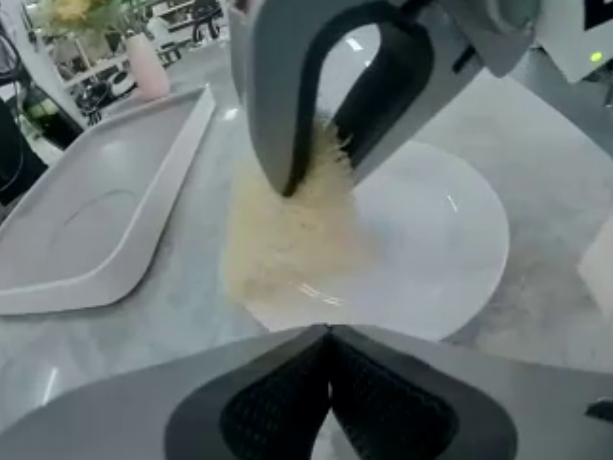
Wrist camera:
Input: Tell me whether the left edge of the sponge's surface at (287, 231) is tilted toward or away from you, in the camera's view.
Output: Away.
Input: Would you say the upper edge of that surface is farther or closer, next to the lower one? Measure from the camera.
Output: Farther.
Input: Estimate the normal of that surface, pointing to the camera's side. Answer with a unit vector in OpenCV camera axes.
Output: (-0.26, -0.20, -0.95)
